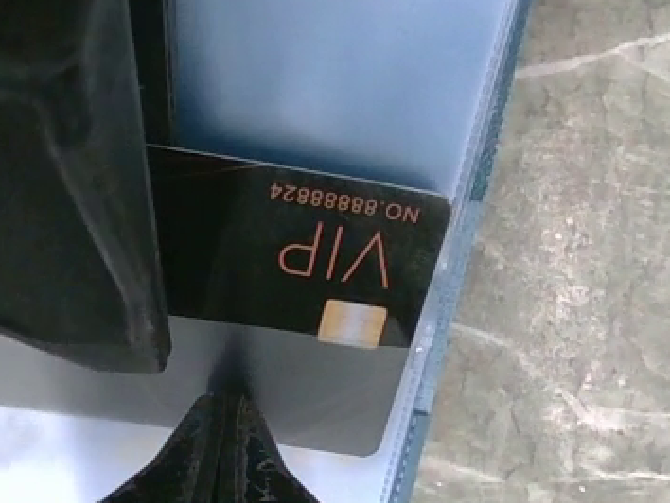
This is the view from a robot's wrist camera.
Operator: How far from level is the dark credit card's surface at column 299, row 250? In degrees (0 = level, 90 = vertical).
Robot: 1 deg
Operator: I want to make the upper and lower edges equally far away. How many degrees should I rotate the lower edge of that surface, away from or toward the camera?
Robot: turn it toward the camera by 17 deg
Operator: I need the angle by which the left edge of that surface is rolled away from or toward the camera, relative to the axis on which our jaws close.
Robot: away by 1 deg
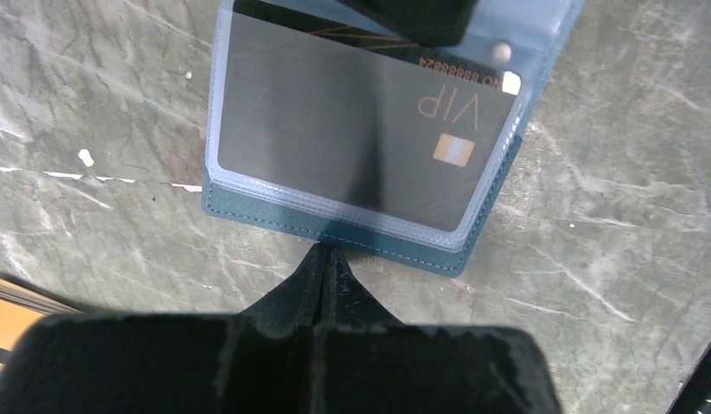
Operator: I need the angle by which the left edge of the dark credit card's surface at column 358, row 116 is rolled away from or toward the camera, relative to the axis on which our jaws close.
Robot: away by 8 deg
